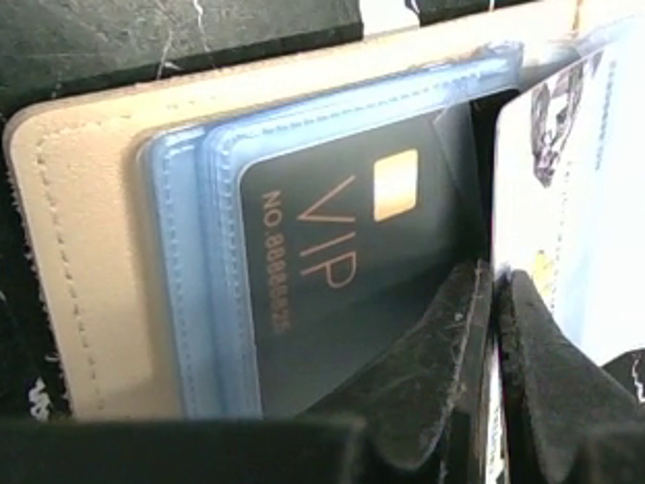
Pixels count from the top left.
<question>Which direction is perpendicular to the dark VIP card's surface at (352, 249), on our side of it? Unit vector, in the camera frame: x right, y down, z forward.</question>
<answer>(0.56, 0.36, -0.75)</answer>
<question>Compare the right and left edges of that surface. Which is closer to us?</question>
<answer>left</answer>
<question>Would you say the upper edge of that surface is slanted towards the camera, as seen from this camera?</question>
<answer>yes</answer>
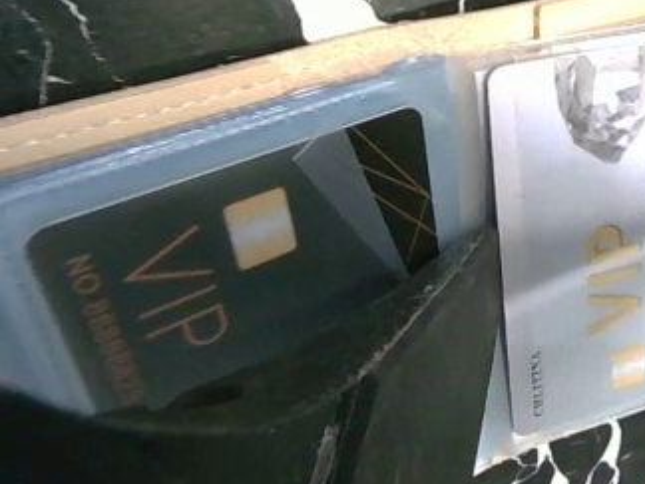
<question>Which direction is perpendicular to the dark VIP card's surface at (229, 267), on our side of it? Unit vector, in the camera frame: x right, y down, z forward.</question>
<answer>(0.35, 0.43, -0.83)</answer>
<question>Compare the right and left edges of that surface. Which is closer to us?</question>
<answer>left</answer>
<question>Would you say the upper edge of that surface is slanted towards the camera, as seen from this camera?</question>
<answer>yes</answer>
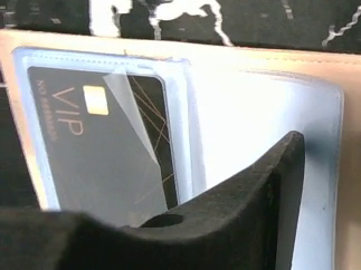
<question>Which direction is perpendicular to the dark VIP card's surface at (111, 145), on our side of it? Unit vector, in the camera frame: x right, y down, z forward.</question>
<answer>(-0.52, 0.40, -0.75)</answer>
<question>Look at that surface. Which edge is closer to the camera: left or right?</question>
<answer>right</answer>
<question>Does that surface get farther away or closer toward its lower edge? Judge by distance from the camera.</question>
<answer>farther away</answer>
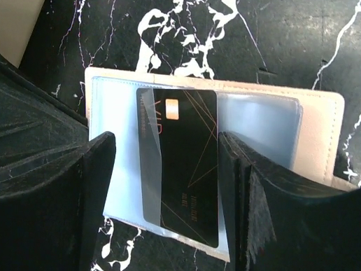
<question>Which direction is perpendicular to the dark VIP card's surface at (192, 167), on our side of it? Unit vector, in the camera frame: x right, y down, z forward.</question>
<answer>(-0.46, 0.25, -0.85)</answer>
